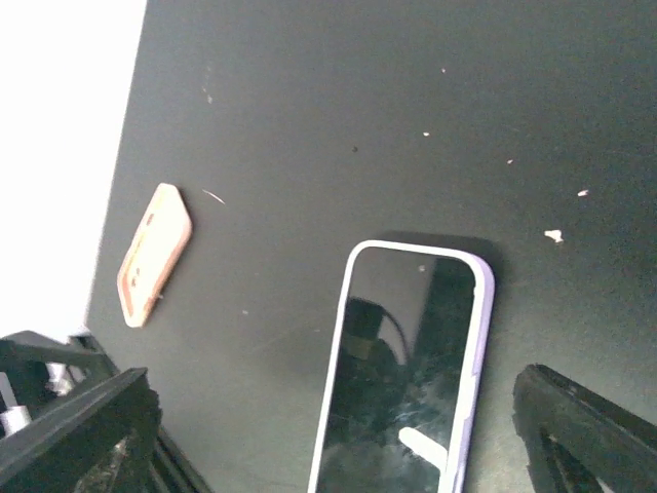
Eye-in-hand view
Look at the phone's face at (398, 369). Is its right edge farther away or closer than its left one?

Closer.

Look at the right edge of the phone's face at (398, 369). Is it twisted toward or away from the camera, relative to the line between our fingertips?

Toward.

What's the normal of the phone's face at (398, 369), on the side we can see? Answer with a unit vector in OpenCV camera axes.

(-0.71, -0.11, -0.69)

